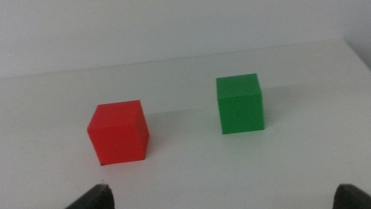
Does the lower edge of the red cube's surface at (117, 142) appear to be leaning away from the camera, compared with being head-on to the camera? Yes.
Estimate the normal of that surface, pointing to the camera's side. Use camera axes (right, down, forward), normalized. (-0.03, 0.48, -0.88)
